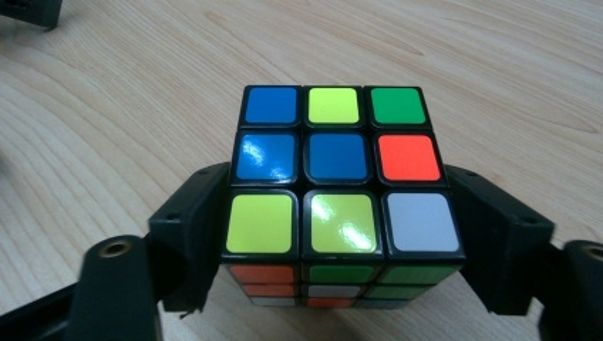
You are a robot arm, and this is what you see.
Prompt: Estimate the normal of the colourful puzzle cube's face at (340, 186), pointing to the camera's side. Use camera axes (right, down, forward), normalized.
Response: [-0.03, -0.59, -0.81]

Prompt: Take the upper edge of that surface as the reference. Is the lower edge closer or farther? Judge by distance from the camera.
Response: closer

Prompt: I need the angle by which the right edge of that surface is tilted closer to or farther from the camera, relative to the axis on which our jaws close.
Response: closer by 2 degrees

